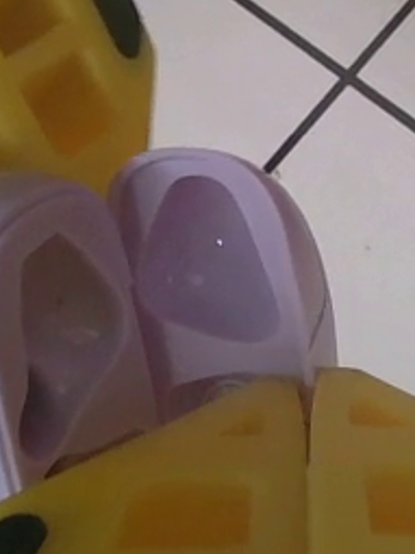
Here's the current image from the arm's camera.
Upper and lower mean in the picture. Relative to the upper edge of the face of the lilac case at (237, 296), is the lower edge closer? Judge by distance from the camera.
No

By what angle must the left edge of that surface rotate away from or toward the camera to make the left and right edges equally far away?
Turn it toward the camera by 31°

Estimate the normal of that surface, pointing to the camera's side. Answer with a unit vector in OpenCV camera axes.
(-0.51, 0.32, -0.80)

